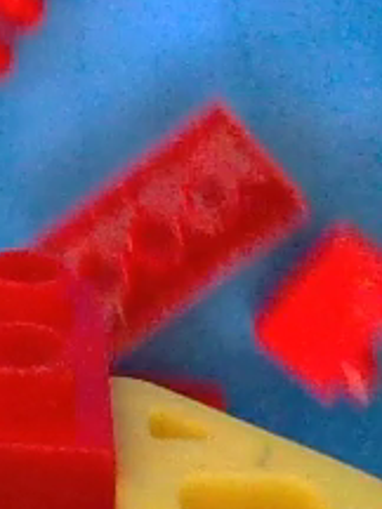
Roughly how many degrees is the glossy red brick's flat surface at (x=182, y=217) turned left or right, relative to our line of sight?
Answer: 7 degrees left.
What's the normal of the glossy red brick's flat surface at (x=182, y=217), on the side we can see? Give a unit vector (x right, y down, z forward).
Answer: x=-0.12, y=0.02, z=-0.99
